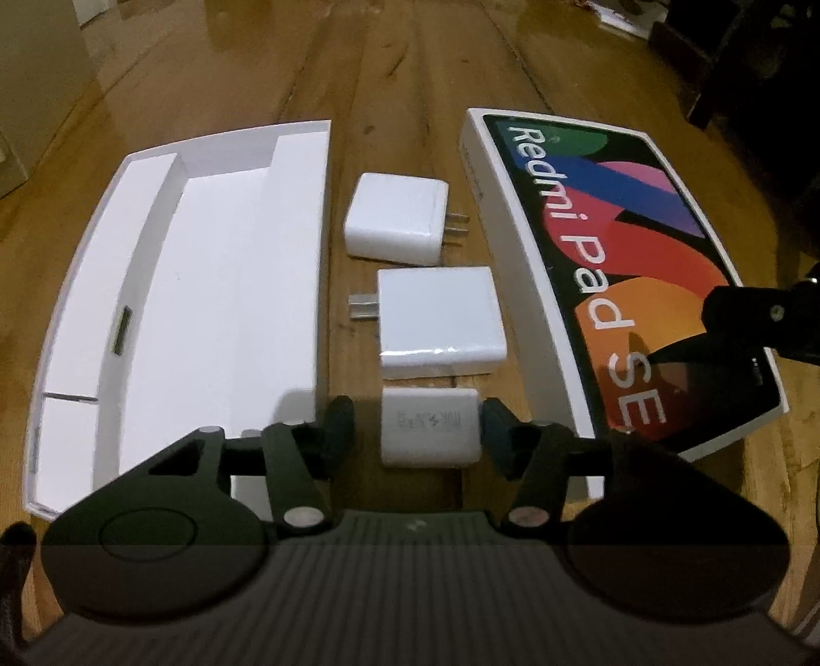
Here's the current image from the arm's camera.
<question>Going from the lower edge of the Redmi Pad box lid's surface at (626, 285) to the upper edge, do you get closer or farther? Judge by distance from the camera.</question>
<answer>Farther</answer>
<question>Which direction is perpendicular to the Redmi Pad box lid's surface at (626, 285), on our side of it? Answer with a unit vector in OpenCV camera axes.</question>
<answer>x=0.06, y=-0.45, z=-0.89</answer>
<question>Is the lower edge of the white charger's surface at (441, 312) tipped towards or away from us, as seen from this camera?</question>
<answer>Towards</answer>
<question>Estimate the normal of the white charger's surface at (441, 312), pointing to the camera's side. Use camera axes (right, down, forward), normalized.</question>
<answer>x=0.05, y=-0.42, z=-0.91</answer>
